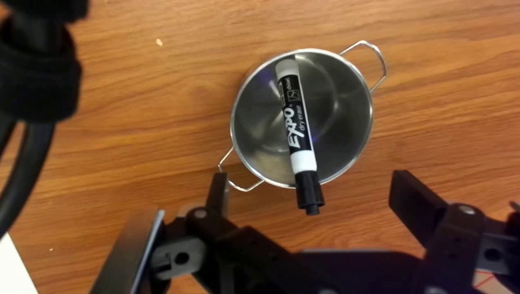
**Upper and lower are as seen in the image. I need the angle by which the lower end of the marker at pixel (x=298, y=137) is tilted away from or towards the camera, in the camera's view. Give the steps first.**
Ends: lower (x=312, y=215); upper (x=284, y=59)
Axis, upper to lower (right, down, forward): [0.15, 0.97, -0.21]
Result: towards by 13°

